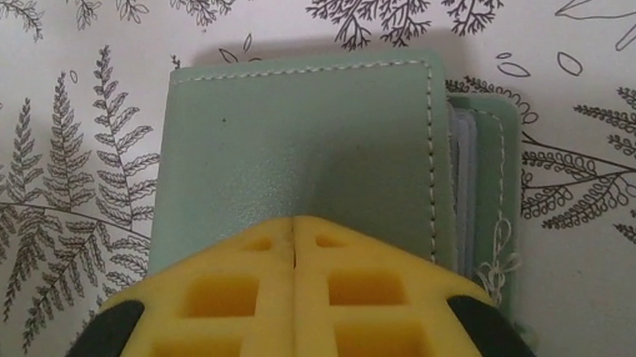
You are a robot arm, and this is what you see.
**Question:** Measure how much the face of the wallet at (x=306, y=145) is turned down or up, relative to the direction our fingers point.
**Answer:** Up by 38°

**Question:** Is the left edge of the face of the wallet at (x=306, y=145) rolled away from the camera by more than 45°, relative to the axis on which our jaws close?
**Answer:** No

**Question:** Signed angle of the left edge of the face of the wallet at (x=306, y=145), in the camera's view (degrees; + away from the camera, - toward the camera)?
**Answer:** 21

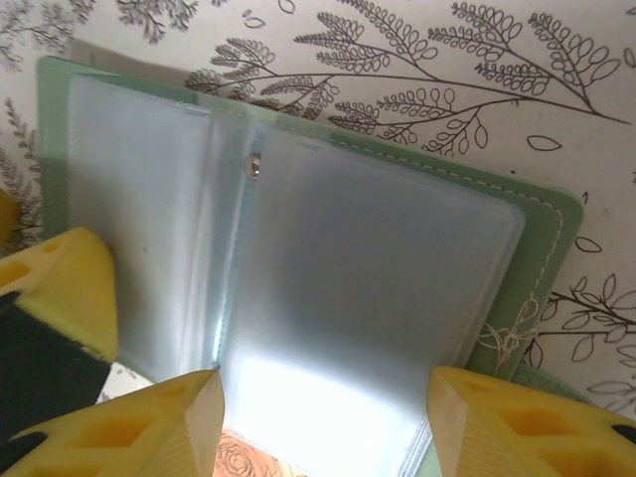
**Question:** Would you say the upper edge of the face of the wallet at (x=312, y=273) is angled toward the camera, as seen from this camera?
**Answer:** Yes

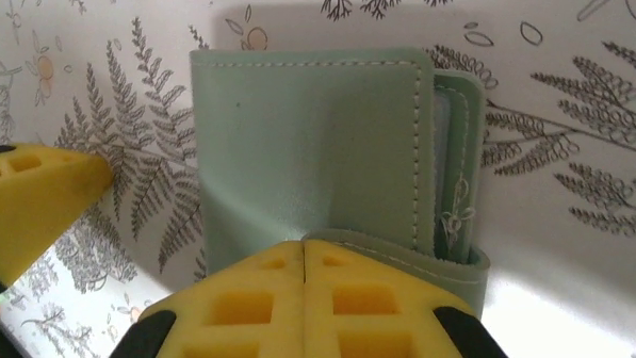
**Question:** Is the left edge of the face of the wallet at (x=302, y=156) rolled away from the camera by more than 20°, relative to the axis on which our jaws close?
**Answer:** Yes

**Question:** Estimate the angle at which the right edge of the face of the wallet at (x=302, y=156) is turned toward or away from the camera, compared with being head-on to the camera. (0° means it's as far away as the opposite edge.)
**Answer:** Toward by 35°

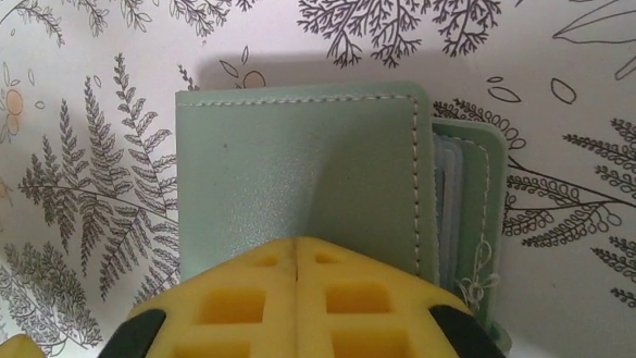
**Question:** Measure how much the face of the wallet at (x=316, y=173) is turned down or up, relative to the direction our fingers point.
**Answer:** Up by 23°

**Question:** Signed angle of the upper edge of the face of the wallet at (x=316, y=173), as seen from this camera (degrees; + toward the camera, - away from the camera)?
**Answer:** 12

